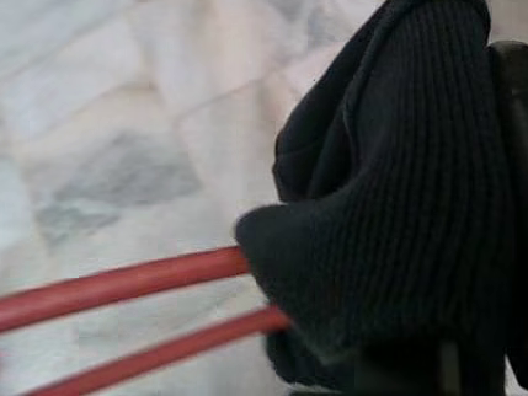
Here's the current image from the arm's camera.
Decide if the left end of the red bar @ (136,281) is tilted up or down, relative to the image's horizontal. Down
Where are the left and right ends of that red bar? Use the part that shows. (0,315) and (245,255)
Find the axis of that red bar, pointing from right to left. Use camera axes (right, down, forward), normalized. [-0.98, 0.18, -0.10]
